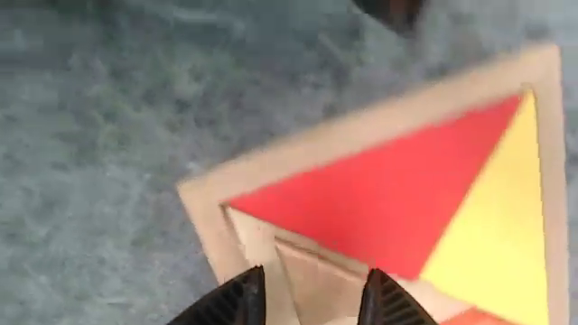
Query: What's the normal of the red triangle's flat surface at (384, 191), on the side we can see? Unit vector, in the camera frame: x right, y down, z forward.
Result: (0.23, 0.22, -0.95)
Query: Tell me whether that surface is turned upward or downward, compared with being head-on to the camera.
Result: Down.
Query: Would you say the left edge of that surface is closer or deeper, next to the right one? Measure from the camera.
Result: Closer.
